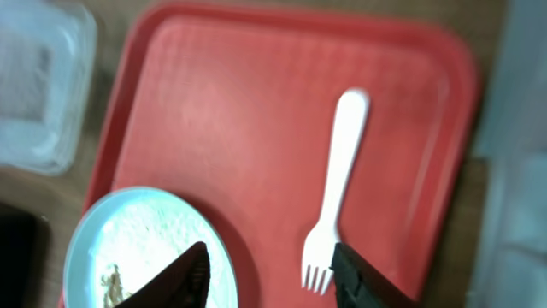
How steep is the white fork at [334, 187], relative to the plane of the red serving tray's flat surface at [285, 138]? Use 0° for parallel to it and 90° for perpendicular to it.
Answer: 0 degrees
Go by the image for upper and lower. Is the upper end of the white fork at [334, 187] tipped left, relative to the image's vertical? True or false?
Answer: false
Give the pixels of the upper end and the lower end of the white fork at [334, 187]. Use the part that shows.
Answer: [358, 89] and [309, 290]
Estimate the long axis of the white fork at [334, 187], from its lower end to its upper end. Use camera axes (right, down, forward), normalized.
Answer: (0.23, -0.97, -0.01)
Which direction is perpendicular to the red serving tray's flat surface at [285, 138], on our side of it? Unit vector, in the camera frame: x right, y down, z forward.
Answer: (-0.30, -0.06, -0.95)
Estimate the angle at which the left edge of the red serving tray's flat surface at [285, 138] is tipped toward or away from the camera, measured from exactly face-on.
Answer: away by 15 degrees
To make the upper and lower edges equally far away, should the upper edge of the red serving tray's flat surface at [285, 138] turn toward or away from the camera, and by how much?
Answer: turn it toward the camera by 7 degrees
